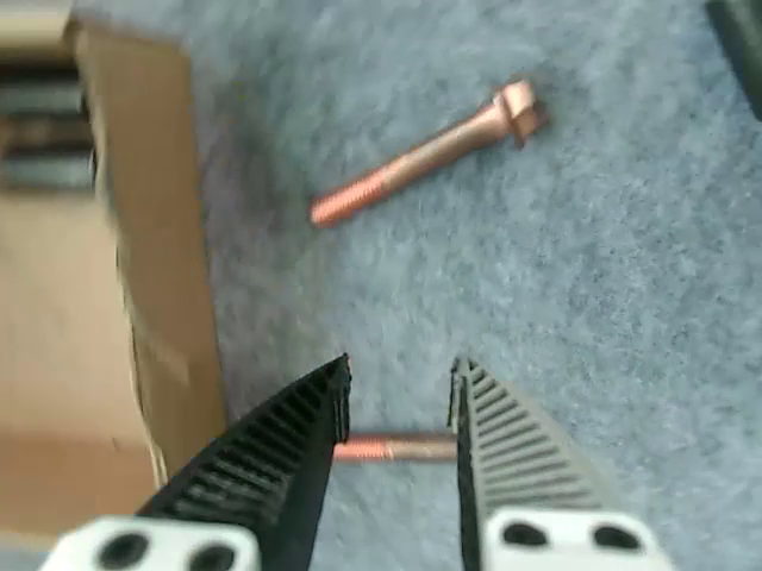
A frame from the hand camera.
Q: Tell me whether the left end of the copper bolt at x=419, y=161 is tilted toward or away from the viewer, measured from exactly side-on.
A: away from the viewer
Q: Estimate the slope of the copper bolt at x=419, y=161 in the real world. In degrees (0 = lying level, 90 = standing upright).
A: 4°
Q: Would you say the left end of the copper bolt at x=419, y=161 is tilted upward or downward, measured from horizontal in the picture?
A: downward
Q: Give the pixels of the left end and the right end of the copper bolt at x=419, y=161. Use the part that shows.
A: x=310, y=218 and x=538, y=99
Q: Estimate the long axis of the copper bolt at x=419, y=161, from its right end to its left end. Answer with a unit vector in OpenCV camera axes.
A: (-0.85, 0.37, 0.37)
